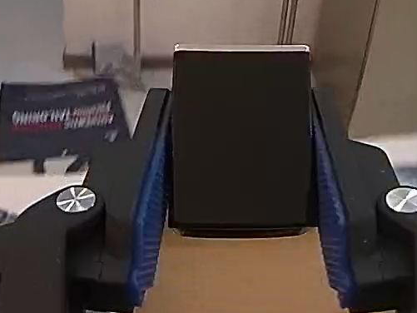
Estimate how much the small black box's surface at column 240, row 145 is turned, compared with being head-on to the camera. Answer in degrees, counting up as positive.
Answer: 11
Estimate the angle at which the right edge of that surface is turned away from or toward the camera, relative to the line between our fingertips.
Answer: away from the camera by 1 degree
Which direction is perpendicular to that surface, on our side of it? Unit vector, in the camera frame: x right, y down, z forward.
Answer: x=-0.03, y=-0.17, z=-0.99
